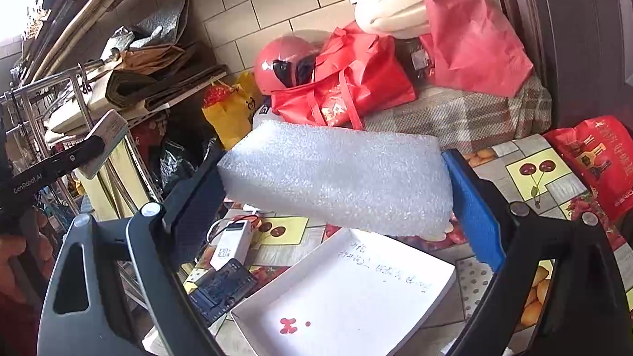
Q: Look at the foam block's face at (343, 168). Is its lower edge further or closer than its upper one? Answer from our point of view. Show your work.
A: Normal (right, down, forward): (-0.02, -0.74, -0.67)
Result: closer
